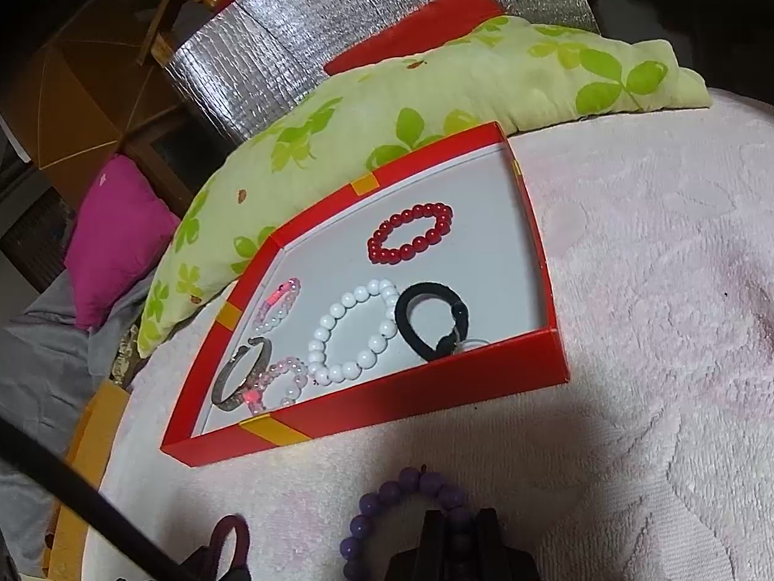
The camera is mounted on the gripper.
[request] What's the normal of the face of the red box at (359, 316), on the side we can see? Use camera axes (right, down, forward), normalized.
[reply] (-0.51, -0.70, -0.51)
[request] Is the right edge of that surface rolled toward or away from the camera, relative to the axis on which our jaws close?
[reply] Toward.
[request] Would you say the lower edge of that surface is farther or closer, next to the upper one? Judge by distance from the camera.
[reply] Closer.
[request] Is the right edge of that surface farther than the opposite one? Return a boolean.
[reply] False
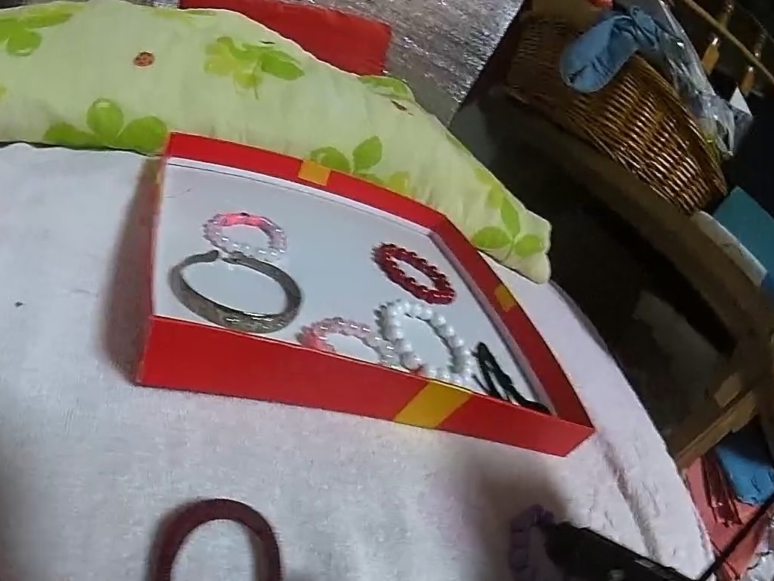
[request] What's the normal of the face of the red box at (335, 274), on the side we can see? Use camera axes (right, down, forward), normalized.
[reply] (0.48, -0.78, -0.40)
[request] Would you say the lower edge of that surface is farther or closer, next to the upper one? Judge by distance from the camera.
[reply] Closer.
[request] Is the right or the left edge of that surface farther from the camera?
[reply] Right.
